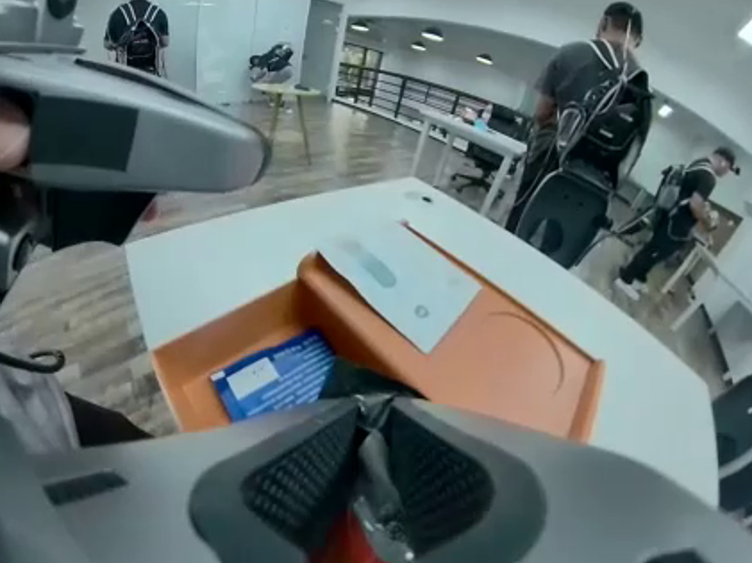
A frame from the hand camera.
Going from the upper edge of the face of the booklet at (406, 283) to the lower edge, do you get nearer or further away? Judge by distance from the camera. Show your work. Normal (right, down, forward): (0.28, -0.59, -0.76)
Result: nearer
